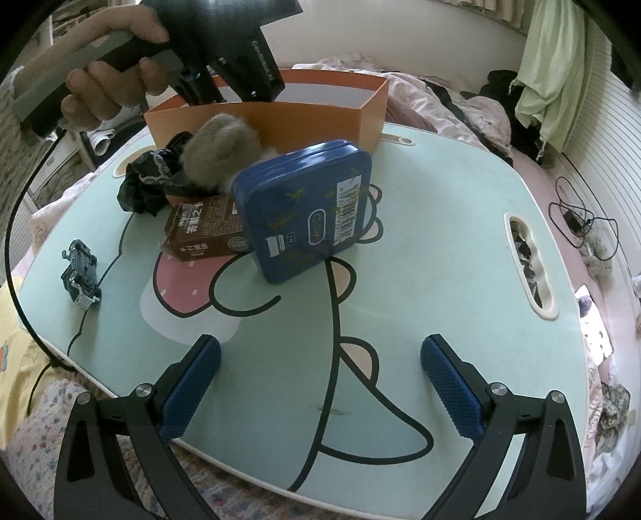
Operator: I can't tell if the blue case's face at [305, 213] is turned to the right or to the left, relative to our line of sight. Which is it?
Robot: right
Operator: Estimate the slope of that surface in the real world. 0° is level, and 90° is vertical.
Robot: 88 degrees
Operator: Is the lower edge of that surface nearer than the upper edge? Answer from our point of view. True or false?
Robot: false
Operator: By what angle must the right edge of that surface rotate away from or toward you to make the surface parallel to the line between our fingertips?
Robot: turn it toward me by 30 degrees
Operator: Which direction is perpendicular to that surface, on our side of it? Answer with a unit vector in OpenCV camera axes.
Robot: x=0.50, y=0.67, z=-0.55
